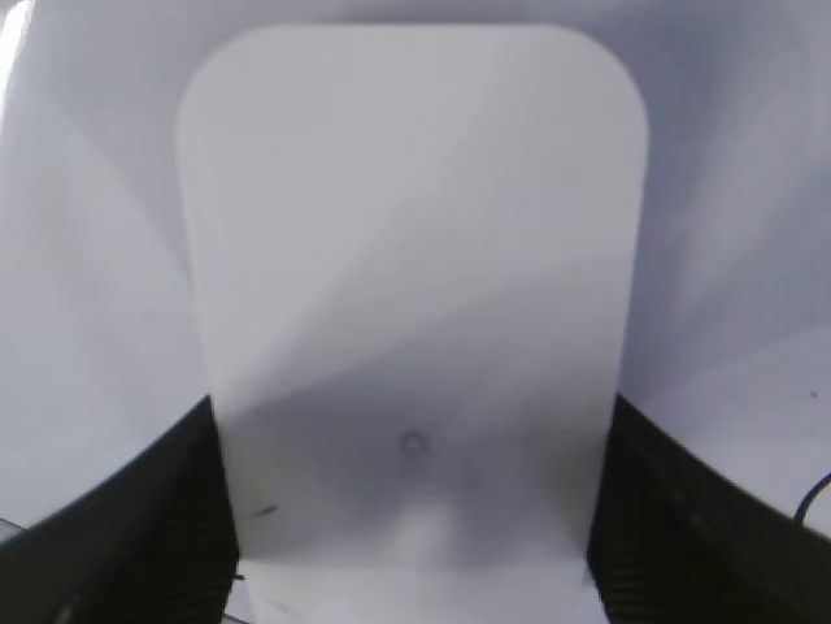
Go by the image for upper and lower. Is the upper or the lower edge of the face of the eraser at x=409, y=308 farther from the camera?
Lower.
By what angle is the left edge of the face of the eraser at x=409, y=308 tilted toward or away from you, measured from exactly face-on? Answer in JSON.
{"direction": "away", "degrees": 1}
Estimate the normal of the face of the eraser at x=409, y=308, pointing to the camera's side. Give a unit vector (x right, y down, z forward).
x=-0.01, y=0.40, z=-0.92
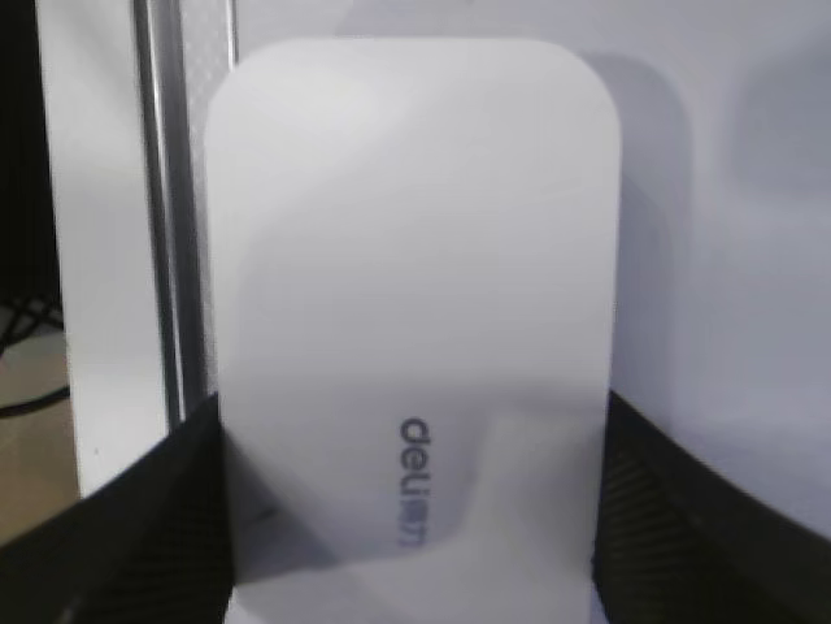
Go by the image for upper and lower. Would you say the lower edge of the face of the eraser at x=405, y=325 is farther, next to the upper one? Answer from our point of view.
Yes.
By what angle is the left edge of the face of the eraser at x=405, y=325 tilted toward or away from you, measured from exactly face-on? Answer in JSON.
{"direction": "away", "degrees": 1}
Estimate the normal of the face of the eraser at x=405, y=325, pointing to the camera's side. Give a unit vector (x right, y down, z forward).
x=0.00, y=0.26, z=-0.97
